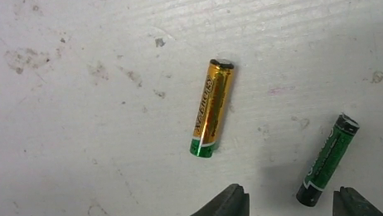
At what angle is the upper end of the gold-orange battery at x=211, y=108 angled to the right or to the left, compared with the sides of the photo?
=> 12° to the right
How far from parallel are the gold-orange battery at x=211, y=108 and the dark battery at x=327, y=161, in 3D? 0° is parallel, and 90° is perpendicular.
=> 11°
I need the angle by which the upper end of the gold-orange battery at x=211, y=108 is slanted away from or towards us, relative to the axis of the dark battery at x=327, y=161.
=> 3° away from us
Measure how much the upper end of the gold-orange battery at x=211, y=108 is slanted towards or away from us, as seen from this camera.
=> 16° towards us
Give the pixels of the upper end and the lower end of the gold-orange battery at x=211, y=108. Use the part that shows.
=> x=221, y=59 and x=201, y=157
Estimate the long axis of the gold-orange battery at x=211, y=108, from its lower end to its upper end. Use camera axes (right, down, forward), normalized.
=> x=0.18, y=-0.94, z=-0.28
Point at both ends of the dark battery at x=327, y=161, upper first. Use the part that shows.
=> x=351, y=118 and x=303, y=204
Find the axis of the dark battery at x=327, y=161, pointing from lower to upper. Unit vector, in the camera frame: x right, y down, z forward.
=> x=0.35, y=-0.88, z=-0.34
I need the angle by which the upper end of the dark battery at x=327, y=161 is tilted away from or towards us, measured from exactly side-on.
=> 18° towards us
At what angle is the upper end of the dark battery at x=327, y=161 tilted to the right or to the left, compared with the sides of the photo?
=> 29° to the right
